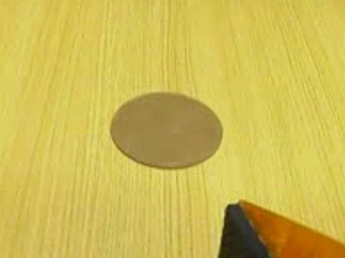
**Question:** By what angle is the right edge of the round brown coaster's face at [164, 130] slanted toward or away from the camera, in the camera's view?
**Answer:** 7° away from the camera

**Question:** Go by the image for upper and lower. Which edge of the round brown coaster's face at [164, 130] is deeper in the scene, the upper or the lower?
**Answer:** the upper edge

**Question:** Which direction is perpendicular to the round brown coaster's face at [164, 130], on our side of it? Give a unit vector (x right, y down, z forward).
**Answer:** [0.11, -0.67, -0.73]

